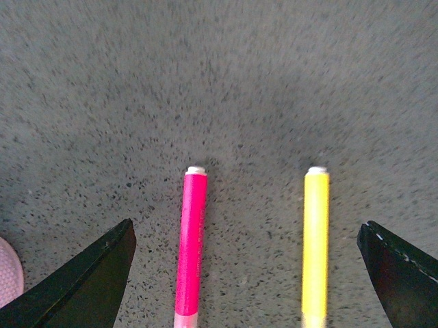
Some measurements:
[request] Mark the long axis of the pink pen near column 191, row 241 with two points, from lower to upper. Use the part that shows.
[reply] column 185, row 327 and column 195, row 166
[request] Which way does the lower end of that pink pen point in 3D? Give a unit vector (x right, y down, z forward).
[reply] (-0.05, 0.99, -0.13)
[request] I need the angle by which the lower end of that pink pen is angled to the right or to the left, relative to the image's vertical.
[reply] to the left by 4 degrees
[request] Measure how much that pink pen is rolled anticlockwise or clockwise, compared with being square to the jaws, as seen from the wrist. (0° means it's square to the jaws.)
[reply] clockwise by 3 degrees
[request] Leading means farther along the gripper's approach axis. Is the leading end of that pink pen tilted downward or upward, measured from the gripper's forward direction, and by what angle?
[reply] upward by 53 degrees
